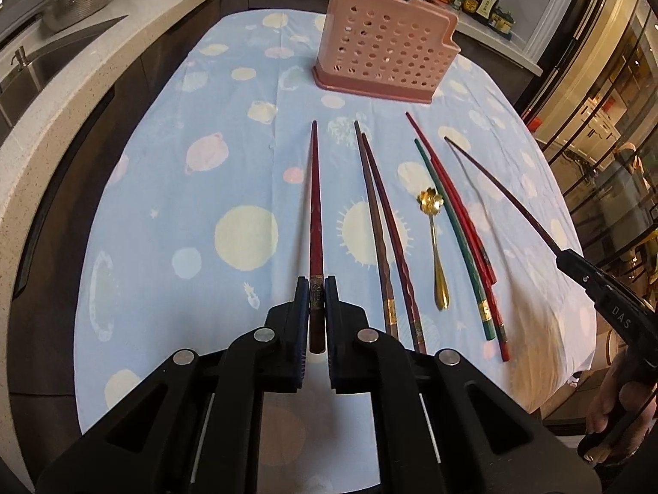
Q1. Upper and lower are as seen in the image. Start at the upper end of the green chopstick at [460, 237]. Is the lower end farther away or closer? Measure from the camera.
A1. Closer

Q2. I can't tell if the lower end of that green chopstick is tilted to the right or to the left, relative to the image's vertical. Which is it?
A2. Right

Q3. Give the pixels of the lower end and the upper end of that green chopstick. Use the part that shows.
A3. [491, 340] and [416, 138]

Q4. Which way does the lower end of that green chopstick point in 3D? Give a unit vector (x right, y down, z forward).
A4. [0.18, 0.91, -0.37]

